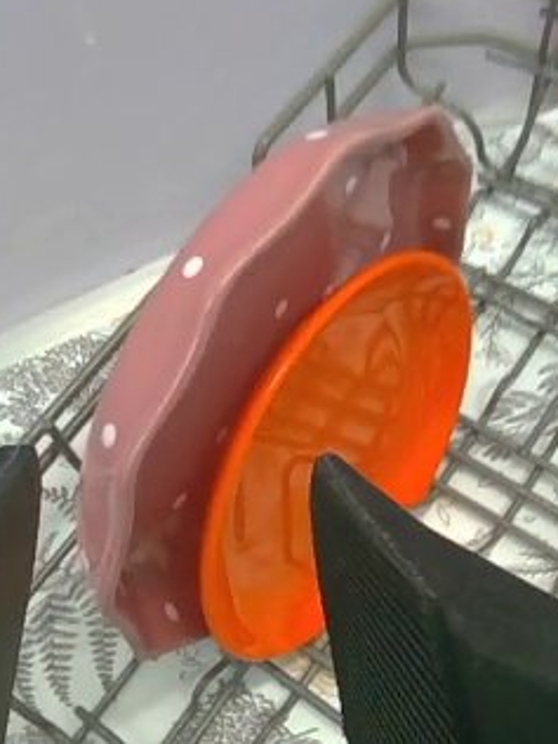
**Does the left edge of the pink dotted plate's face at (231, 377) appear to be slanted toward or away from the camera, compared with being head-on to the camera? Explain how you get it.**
Normal (right, down, forward): [0.81, 0.45, -0.37]
Result: Toward the camera.

